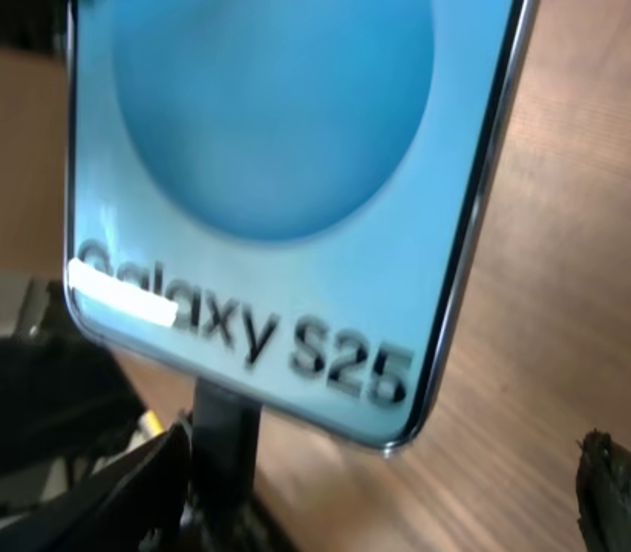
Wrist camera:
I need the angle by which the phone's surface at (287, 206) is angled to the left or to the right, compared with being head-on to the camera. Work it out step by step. Normal (right, down, forward): x=-0.44, y=0.17, z=-0.88
Result: left by 29°
